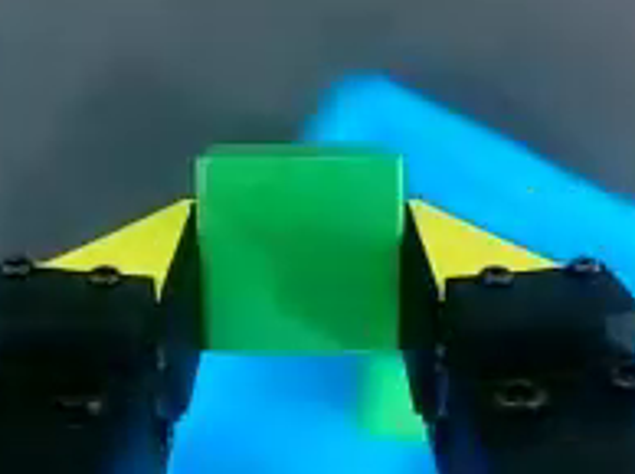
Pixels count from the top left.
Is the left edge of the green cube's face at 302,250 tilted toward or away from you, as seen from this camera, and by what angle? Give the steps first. Normal (right, down, forward): (-0.01, 0.13, -0.99)
Result: 2° away from me
